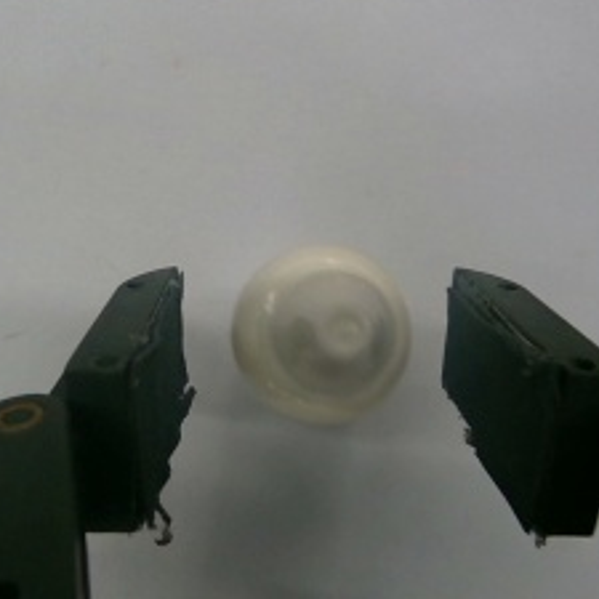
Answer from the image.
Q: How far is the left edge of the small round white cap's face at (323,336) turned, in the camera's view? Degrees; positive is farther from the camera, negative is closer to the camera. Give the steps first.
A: Normal (right, down, forward): (0.05, -0.08, -1.00)
Result: -5
